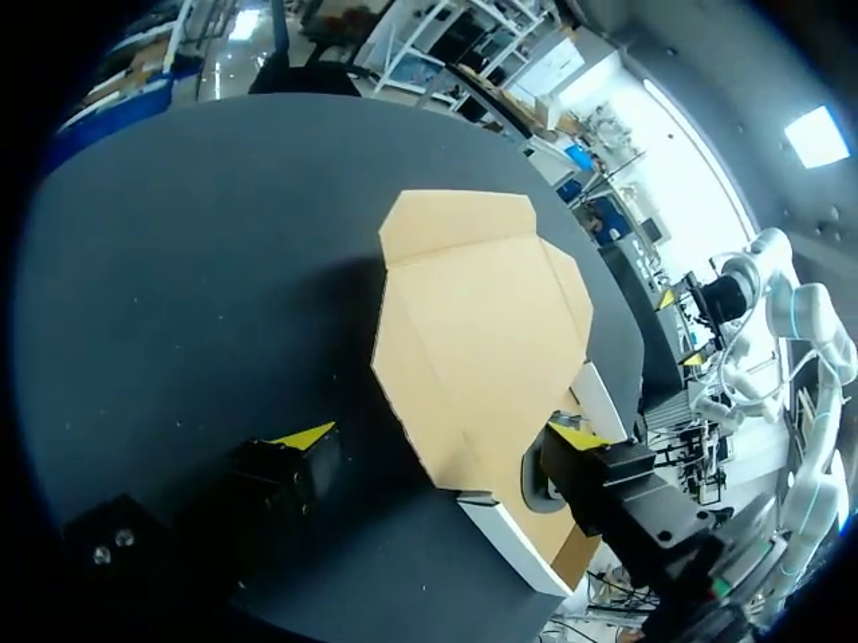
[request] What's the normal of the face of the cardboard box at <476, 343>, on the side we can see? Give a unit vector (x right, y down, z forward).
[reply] [0.61, -0.24, -0.75]
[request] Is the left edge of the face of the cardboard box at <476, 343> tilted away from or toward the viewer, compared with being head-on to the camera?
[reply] toward the viewer
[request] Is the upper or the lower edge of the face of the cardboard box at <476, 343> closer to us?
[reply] the lower edge
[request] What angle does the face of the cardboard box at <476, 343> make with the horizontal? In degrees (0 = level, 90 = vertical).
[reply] 11°
